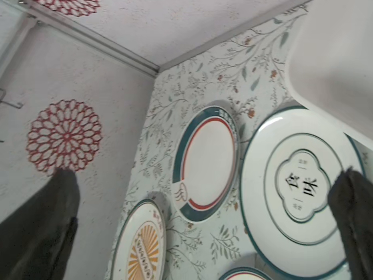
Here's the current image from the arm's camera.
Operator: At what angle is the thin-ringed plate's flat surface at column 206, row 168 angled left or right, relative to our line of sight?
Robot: 48° left.
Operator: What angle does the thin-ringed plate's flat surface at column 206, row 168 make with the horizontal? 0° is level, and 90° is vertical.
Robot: 3°.
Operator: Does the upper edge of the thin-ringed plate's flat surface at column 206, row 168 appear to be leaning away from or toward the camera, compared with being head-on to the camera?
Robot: Away from the camera.
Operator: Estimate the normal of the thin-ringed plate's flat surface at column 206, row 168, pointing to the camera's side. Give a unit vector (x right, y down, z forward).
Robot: x=-0.76, y=-0.27, z=-0.59
